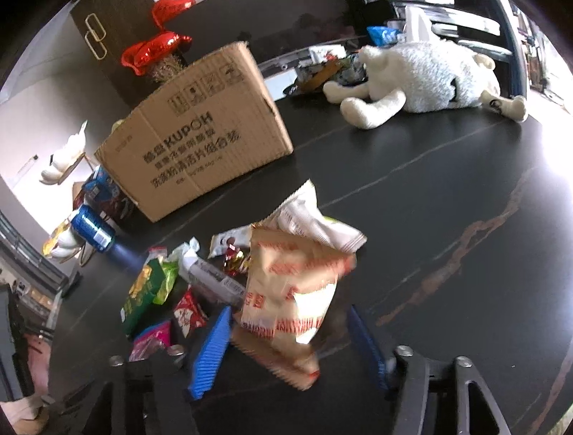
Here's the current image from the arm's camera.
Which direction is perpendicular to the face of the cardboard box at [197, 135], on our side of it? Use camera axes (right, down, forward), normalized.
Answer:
[0.14, 0.70, -0.70]
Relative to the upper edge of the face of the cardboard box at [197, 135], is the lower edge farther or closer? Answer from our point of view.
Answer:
farther
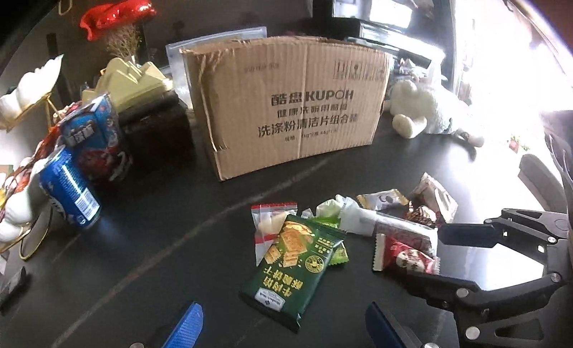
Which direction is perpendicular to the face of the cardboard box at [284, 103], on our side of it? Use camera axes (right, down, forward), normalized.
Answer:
[0.43, 0.58, -0.69]
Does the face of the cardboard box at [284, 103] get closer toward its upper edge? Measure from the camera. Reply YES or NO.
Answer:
YES
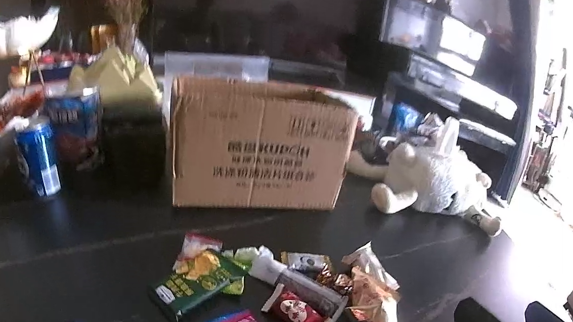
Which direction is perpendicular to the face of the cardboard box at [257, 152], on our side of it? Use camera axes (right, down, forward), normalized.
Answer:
[0.26, 0.44, -0.86]
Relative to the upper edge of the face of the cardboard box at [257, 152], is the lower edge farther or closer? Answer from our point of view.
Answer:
farther
